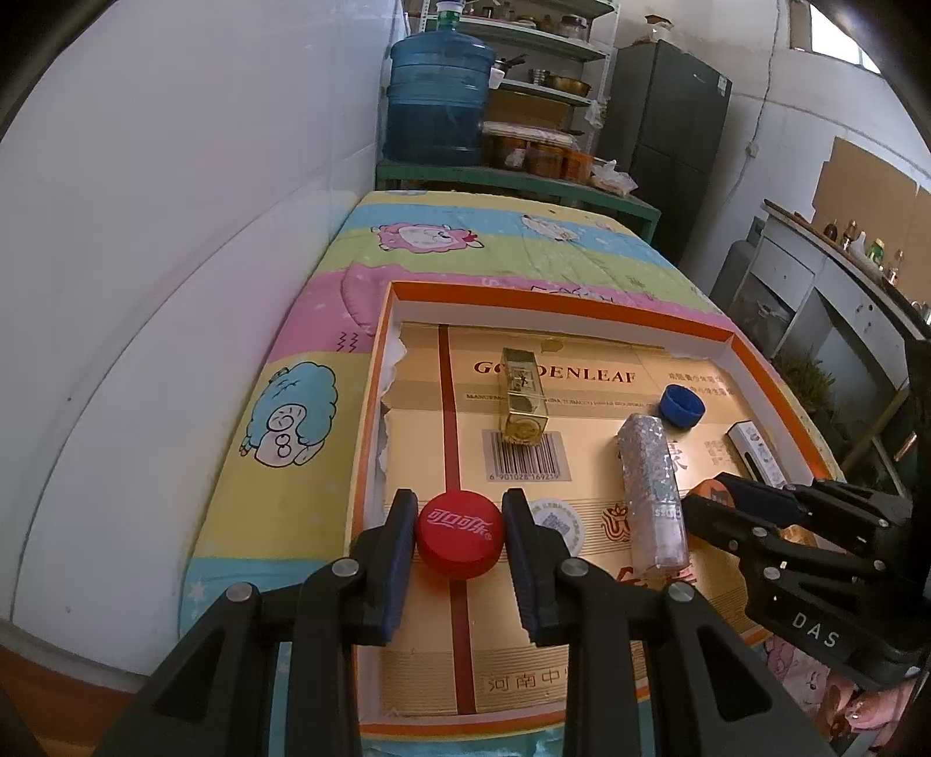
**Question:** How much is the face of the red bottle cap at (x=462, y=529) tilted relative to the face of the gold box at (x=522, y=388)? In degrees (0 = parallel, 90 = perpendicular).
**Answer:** 3°

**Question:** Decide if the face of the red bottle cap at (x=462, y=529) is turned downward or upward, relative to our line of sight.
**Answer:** Up

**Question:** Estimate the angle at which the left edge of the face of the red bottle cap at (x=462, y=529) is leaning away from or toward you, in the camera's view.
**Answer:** 6° toward

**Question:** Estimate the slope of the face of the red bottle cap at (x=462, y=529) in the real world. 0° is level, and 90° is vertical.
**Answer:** 5°

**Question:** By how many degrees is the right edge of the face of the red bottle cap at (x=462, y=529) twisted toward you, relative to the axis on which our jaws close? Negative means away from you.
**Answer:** -4

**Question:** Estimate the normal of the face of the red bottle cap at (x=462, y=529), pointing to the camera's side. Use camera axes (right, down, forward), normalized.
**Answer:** [0.09, -0.80, -0.59]

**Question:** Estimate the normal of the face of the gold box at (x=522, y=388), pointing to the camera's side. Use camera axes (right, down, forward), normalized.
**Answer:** [0.12, -0.82, -0.56]

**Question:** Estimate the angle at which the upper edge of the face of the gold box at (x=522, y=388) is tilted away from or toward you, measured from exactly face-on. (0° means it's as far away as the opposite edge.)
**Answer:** 56° away

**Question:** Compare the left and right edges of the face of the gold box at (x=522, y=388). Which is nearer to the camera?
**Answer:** Left

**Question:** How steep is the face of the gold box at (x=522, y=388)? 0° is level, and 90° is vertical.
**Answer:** 7°

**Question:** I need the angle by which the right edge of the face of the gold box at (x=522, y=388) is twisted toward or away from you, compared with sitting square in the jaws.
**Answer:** 5° away

